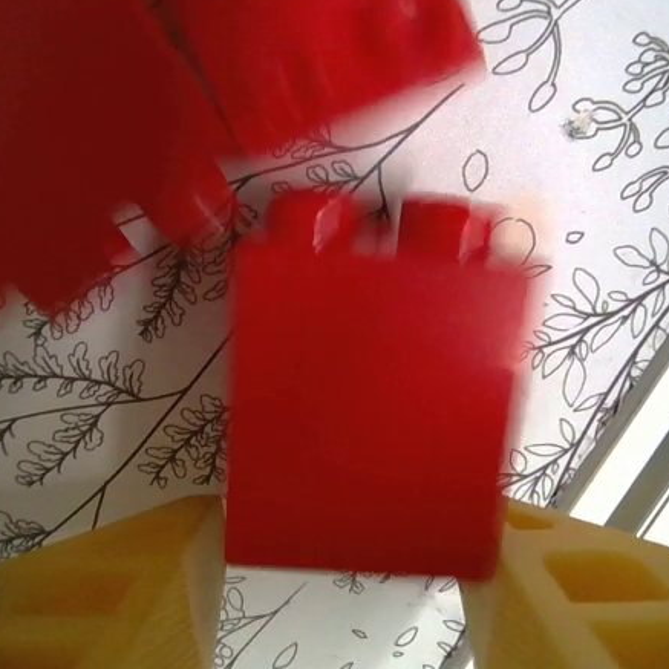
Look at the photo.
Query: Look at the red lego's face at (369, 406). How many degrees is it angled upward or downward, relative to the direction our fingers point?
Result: 19 degrees upward
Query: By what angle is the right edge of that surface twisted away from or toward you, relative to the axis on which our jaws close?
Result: 1 degree away from me
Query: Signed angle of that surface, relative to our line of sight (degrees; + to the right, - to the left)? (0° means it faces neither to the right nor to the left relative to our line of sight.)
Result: 4
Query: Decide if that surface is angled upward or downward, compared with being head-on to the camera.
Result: Downward
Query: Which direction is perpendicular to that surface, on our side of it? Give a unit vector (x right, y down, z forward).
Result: (0.01, 0.17, -0.99)
